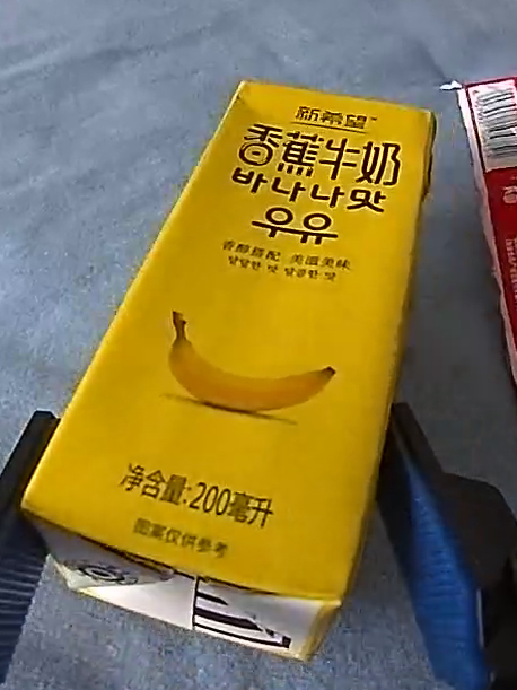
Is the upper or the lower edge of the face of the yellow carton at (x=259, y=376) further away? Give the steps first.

Normal (right, down, forward): [0.01, -0.63, -0.77]
Result: the upper edge

